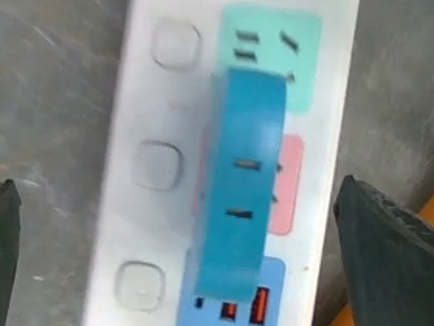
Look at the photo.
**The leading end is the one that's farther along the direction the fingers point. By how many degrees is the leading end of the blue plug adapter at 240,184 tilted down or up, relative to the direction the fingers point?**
38° up

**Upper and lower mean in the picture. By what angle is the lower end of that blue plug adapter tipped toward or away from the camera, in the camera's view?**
3° away

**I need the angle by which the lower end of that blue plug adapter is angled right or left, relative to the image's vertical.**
10° left

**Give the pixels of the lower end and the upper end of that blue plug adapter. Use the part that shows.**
221,301 and 259,71

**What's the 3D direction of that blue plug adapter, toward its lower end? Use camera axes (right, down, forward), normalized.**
[-0.17, 0.99, 0.03]

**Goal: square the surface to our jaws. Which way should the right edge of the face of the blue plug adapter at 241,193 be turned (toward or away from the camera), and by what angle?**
0°

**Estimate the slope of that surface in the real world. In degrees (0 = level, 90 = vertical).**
5°

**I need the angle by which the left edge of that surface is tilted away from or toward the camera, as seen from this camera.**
5° toward

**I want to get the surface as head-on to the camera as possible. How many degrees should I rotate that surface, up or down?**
turn it 5° up

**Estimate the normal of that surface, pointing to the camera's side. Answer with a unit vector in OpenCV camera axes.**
[0.04, 0.04, -1.00]

